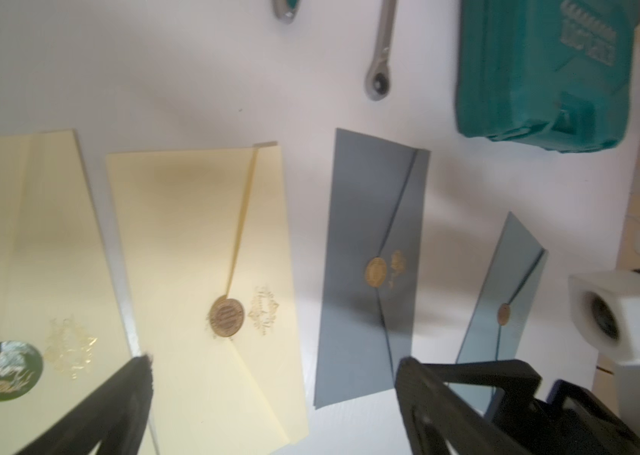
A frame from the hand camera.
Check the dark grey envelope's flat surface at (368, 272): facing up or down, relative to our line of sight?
Down
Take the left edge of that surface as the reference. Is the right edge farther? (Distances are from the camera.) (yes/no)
Yes
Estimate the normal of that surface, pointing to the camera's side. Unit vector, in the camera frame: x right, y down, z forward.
(0.54, 0.07, -0.84)
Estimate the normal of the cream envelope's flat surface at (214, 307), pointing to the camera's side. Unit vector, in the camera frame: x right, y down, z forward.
(0.54, 0.07, -0.84)
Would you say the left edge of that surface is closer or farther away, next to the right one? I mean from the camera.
Closer
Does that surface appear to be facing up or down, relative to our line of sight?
Down
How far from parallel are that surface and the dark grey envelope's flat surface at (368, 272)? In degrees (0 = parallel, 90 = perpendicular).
0°
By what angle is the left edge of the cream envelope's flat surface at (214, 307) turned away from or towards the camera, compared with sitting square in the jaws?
23° towards
